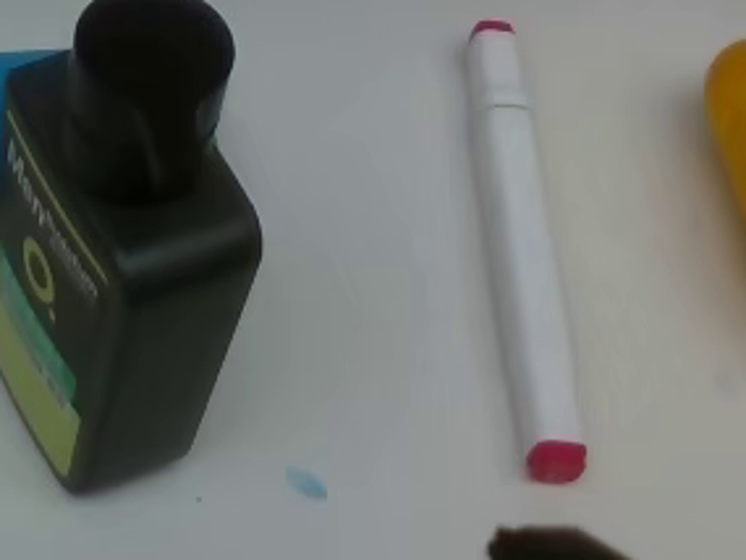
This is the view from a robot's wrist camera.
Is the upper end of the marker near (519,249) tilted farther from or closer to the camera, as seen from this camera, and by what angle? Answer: 36 degrees farther from the camera
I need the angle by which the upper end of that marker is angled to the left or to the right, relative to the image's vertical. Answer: 8 degrees to the left
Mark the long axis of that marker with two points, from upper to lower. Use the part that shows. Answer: (486,21) and (555,483)
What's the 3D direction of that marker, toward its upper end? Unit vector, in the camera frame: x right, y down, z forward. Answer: x=-0.06, y=-0.82, z=0.56
